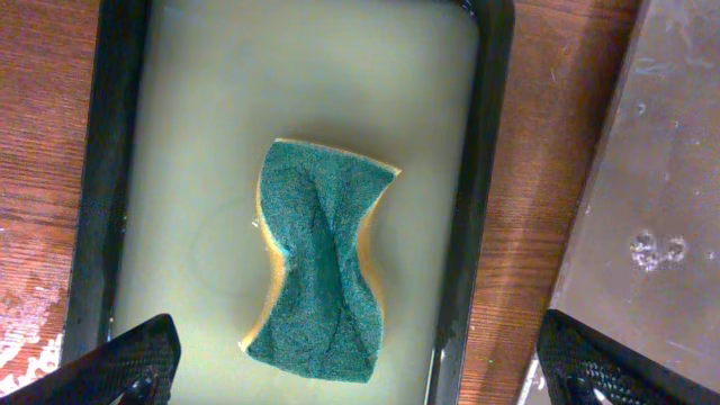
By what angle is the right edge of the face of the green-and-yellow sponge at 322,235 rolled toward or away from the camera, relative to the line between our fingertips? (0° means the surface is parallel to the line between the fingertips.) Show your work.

Normal (right, down, forward): [0.07, 0.02, -1.00]
Line between the fingertips: [1.00, 0.01, 0.00]
Result: 4 degrees away from the camera

